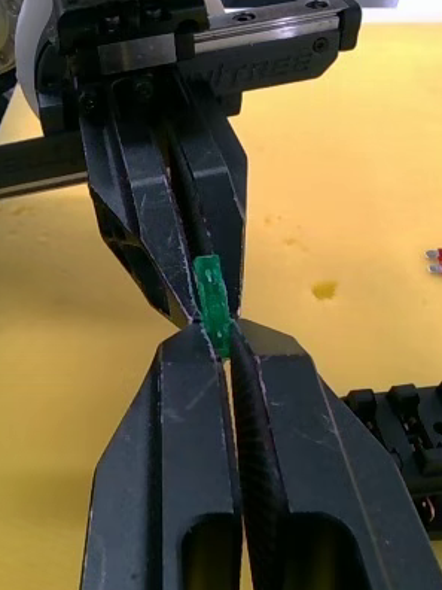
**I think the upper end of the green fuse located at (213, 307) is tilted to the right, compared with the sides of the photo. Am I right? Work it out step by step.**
Ends: upper (203, 255); lower (224, 360)
Result: no

